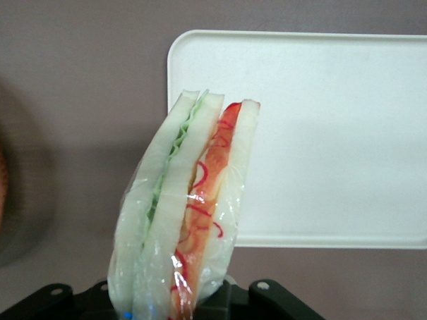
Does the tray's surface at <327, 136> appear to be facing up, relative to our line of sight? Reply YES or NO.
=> NO
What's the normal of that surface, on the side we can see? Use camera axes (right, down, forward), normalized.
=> [0.03, 0.22, -0.97]
